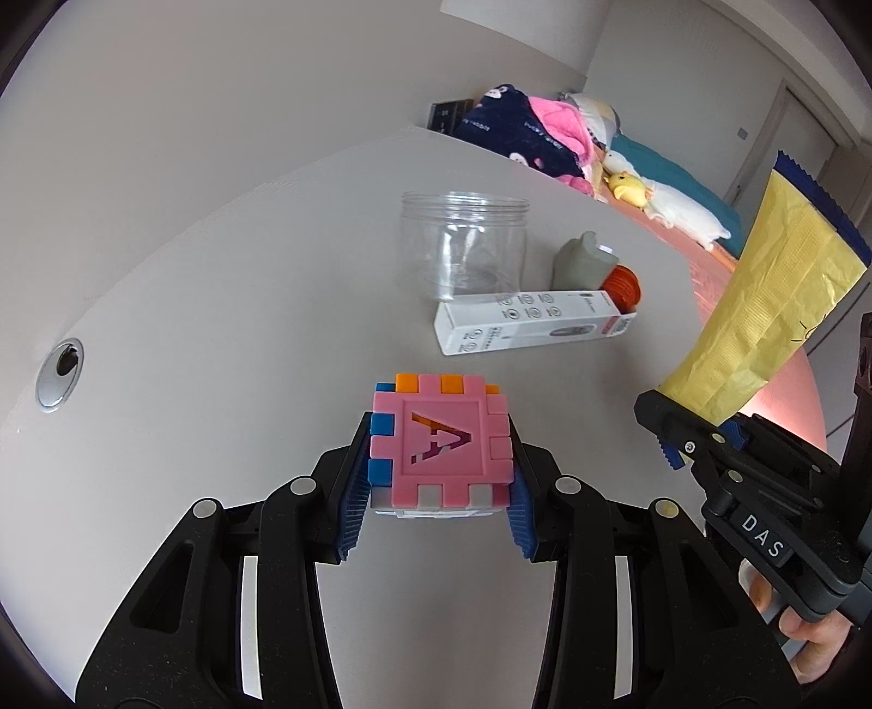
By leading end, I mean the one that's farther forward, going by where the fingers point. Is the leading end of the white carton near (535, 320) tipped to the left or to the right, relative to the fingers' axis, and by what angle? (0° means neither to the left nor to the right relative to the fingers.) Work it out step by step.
Ends: right (635, 311); left (434, 330)
Axis, left to right (right, down, forward): x=0.94, y=-0.12, z=0.32
Fingers: x=-0.01, y=-0.28, z=0.96
Result: right by 71°

